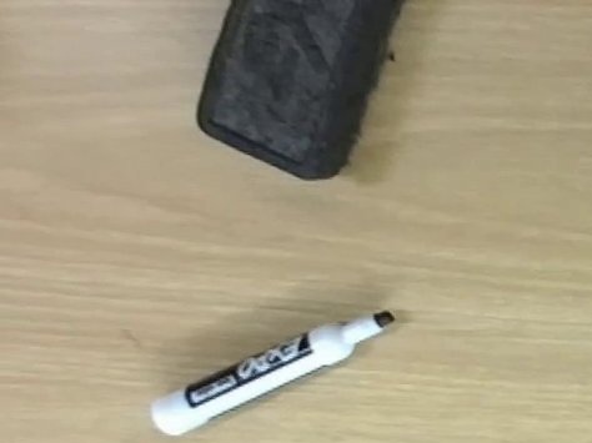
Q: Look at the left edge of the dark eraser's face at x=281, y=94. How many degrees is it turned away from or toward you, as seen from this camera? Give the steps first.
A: Normal (right, down, forward): [-0.40, 0.15, -0.91]
Result: away by 24°
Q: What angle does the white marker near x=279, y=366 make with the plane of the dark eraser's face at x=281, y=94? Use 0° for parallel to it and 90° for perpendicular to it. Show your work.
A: Ends: right x=392, y=315; left x=155, y=423
Axis, left to right (right, down, forward): [0.81, -0.45, -0.38]
Other normal: [-0.40, 0.15, -0.91]
Result: 2°
